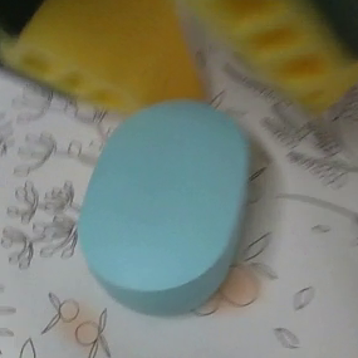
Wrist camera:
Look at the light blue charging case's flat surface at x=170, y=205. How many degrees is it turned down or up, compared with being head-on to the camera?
Up by 30 deg.
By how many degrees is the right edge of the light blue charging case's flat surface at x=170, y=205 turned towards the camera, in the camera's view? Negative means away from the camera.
4
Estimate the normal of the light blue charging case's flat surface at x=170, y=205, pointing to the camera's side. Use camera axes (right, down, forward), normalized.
x=-0.04, y=-0.54, z=-0.84
